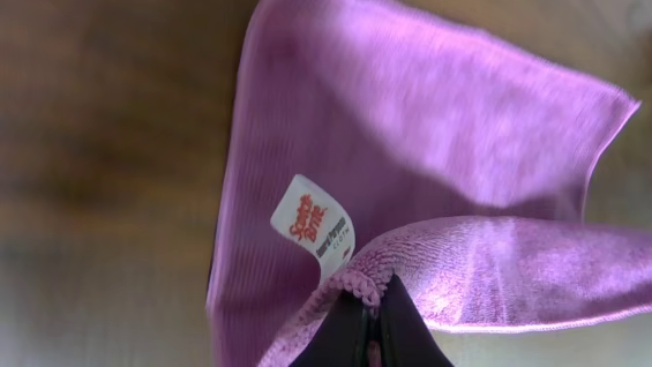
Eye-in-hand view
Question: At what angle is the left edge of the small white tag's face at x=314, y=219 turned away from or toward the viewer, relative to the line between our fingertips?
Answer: Toward the viewer by 32°.

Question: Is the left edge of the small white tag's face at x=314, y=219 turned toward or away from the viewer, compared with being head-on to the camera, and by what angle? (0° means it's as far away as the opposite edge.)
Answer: Toward the viewer by 23°.

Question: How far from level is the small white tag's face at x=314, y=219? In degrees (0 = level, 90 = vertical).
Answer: 7°.

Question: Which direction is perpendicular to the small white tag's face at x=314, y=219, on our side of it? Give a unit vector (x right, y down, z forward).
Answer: [0.42, 0.01, -0.91]

